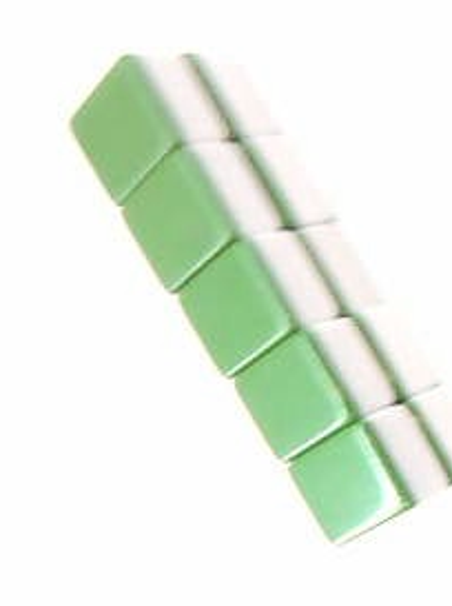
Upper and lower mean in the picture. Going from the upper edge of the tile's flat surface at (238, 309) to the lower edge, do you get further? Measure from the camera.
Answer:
yep
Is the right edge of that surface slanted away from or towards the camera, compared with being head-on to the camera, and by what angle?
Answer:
48° towards the camera
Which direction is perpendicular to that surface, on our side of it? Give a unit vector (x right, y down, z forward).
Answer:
[-0.73, 0.21, -0.65]
